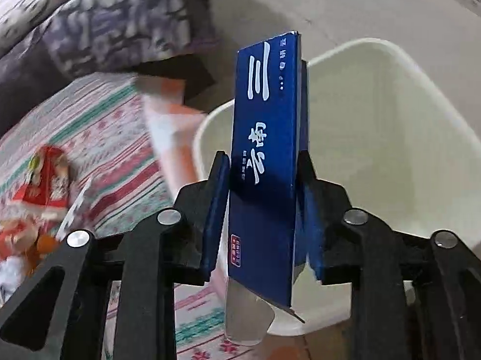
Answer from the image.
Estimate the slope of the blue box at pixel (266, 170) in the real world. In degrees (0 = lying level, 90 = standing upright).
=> 23°
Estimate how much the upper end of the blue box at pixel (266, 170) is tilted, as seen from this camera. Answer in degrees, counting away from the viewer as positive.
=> -5
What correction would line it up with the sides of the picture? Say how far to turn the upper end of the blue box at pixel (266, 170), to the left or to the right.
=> turn it left by 3°
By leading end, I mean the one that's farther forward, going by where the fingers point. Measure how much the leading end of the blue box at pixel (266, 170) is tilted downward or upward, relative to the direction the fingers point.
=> up by 63°
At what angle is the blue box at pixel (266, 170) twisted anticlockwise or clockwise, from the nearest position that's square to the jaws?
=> clockwise by 3°
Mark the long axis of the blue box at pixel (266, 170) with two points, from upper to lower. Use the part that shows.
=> (273, 31) and (258, 306)
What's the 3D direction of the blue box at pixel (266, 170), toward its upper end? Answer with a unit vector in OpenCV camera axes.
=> [0.06, -0.99, -0.10]
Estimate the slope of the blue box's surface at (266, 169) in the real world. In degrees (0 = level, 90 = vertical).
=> 30°
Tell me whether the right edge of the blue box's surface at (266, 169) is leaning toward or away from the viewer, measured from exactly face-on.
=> toward
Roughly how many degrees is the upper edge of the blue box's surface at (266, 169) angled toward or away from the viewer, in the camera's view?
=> toward by 1°
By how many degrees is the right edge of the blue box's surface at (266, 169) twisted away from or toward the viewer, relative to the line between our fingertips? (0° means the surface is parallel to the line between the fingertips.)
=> toward by 44°
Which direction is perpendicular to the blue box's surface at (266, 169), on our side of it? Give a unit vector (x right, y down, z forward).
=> [-0.74, 0.03, -0.67]
